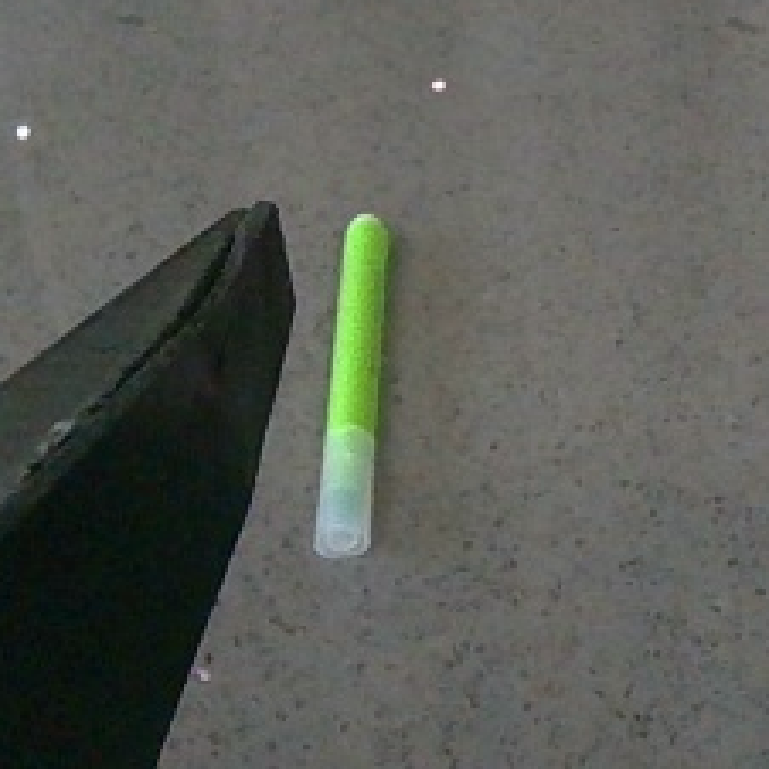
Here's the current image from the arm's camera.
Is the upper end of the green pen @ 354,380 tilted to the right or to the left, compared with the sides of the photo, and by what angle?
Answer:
4° to the right
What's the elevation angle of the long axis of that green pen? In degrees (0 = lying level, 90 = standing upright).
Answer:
2°
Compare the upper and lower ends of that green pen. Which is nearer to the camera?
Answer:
The lower end
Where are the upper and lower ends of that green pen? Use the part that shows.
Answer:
364,215 and 343,556
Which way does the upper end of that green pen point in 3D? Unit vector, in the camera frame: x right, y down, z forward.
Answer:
(0.01, -0.76, 0.65)
